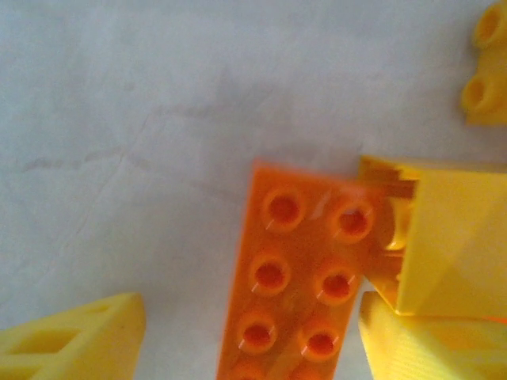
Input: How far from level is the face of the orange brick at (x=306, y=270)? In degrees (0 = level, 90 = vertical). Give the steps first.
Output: Normal (right, down, forward): (-0.07, 0.22, -0.97)
Up: (0.05, 0.21, -0.98)
Result: 7°
